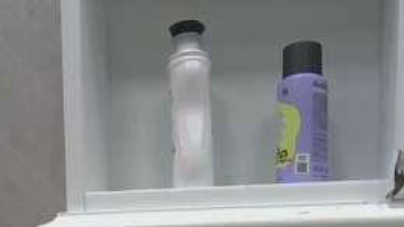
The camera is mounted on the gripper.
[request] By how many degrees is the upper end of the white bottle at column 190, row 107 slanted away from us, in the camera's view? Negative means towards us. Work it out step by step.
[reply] Ends: upper column 187, row 20; lower column 193, row 186
Axis, lower to upper (right, down, forward): (-0.04, -0.95, 0.32)
Result: 20
